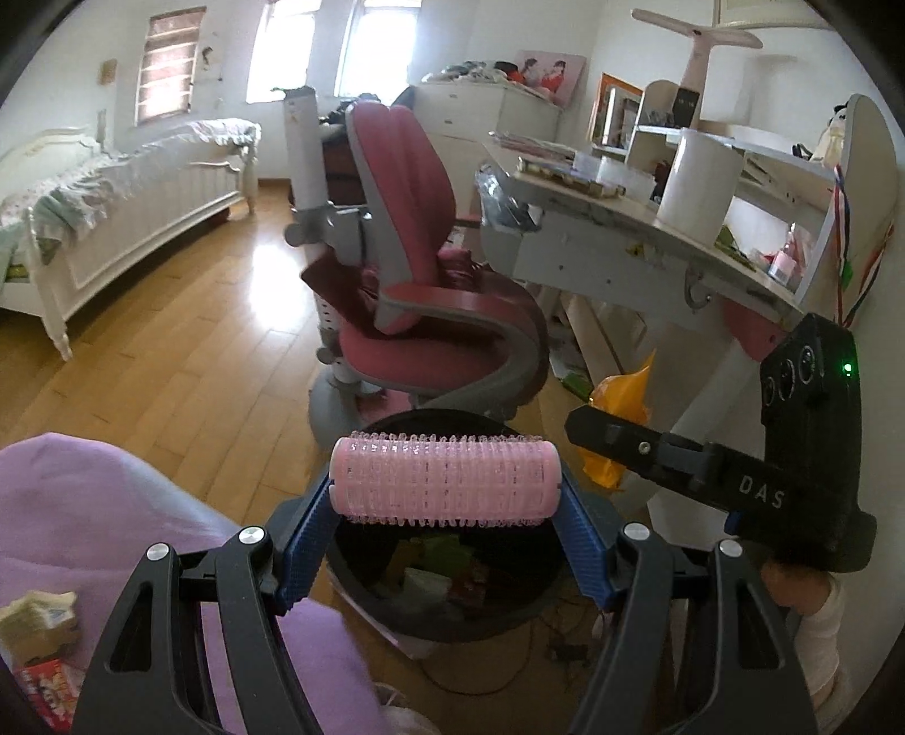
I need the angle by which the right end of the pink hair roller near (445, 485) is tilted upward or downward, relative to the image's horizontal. upward by 1°
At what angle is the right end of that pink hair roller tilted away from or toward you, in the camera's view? away from me by 4°
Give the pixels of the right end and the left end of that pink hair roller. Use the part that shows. (562, 478) and (328, 484)
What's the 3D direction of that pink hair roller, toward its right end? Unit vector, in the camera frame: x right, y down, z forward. x=1.00, y=0.00, z=0.08
